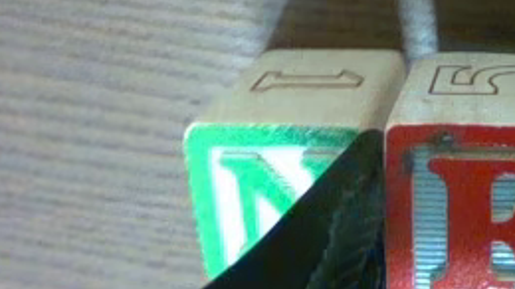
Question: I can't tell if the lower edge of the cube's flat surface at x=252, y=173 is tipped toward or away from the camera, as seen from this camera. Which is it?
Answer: Away.

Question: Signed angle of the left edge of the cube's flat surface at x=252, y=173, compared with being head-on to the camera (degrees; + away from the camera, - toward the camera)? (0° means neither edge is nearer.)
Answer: 25

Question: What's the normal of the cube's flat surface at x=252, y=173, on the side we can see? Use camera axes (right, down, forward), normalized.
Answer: x=-0.37, y=0.47, z=-0.80

